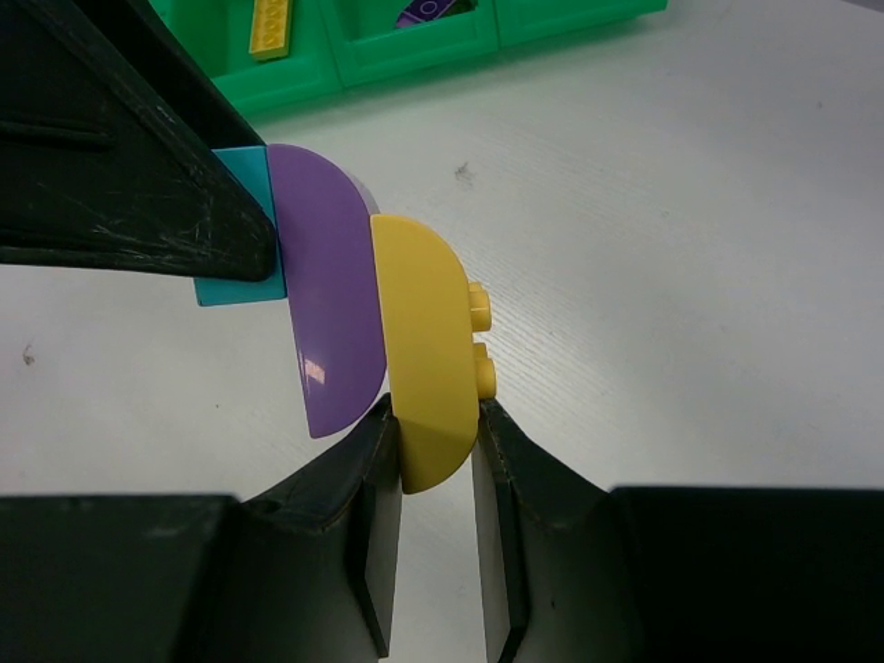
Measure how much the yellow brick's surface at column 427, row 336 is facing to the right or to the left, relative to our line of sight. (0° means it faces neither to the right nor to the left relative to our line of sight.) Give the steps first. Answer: Normal (right, down, forward): x=0.06, y=0.15, z=-0.99
Result: To the right by 2 deg.
